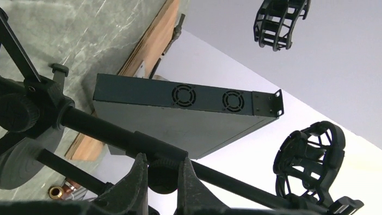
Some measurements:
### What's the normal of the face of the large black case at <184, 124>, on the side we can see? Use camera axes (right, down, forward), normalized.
[0.00, 0.93, -0.37]

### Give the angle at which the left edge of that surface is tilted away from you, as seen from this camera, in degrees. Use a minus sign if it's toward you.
2

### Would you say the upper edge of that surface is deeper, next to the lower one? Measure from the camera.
No

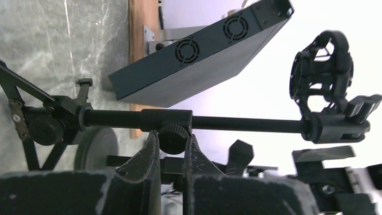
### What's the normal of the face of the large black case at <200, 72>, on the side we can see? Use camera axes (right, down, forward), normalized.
[0.42, 0.91, -0.05]

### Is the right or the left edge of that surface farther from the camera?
Right

